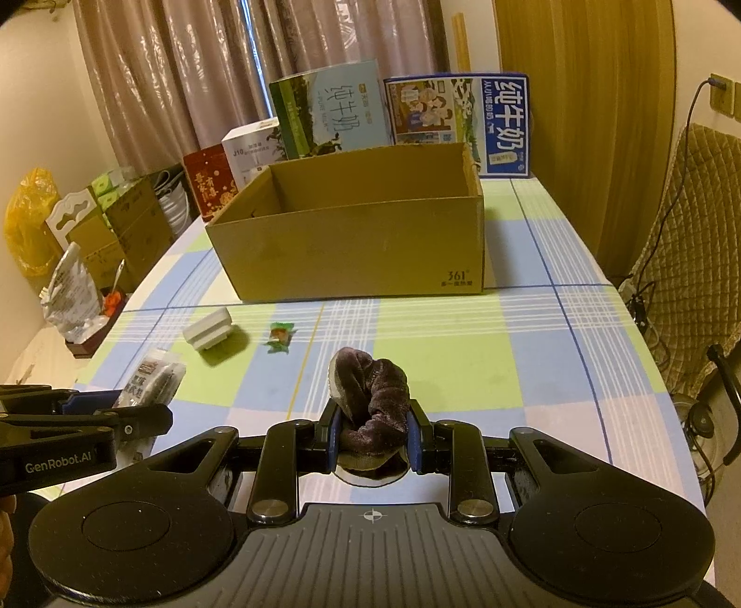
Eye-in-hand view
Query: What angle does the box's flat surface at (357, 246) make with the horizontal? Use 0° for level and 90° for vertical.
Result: 88°
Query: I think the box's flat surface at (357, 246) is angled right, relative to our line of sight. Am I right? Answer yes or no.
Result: no
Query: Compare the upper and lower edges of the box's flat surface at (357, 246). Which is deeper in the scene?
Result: lower
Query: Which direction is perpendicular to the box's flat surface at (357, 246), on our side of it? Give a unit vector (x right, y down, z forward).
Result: x=-0.15, y=0.68, z=-0.72
